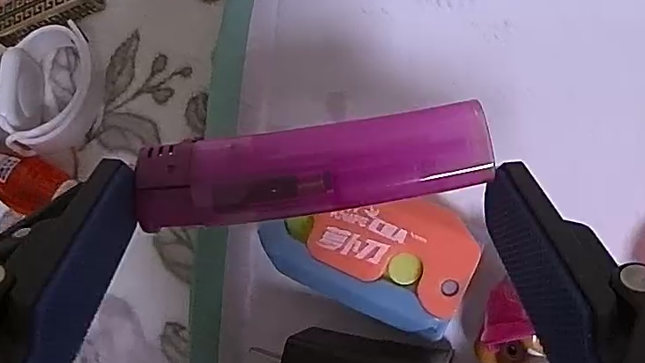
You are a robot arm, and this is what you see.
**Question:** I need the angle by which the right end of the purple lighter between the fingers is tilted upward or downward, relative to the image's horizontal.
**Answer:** up by 8°

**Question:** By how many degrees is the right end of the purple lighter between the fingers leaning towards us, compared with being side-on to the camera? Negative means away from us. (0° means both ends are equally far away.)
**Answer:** 6

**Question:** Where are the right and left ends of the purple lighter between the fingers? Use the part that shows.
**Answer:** (x=491, y=142) and (x=133, y=190)

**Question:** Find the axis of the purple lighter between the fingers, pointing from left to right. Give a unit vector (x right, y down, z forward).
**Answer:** [0.99, -0.13, -0.08]

